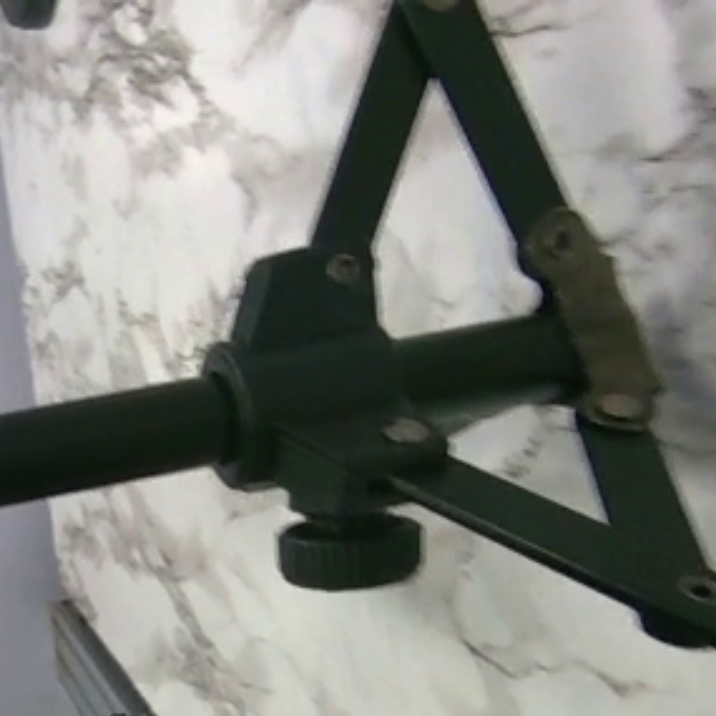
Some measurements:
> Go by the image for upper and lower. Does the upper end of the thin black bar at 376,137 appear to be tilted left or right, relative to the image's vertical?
right
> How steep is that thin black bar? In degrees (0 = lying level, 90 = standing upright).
29 deg
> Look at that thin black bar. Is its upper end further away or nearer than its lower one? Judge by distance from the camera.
further away
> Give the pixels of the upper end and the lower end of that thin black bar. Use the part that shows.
416,8 and 341,252
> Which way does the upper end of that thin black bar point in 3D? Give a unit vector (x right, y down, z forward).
[0.23, -0.91, 0.34]
